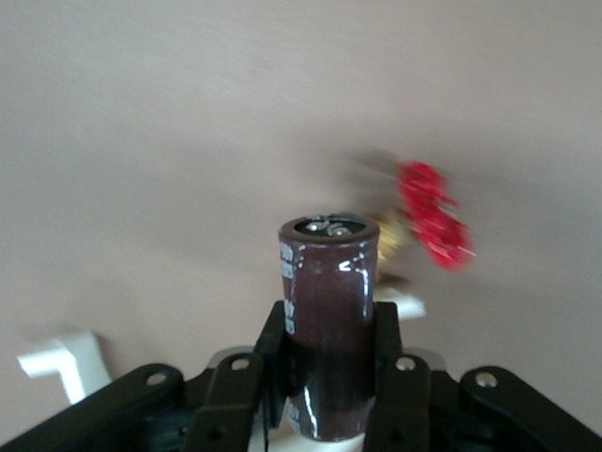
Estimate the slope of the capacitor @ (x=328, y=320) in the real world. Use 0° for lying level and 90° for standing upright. 2°
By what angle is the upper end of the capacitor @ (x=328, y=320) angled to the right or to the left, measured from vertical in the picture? 2° left
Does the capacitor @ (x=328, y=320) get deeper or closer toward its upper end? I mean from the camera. closer
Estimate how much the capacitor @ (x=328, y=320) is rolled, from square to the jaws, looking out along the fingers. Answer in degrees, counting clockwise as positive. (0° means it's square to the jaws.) 0
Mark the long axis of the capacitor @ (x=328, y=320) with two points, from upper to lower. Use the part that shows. (x=325, y=214) and (x=332, y=441)
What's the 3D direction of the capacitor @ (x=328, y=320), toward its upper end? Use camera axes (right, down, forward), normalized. x=-0.04, y=-0.97, z=-0.25
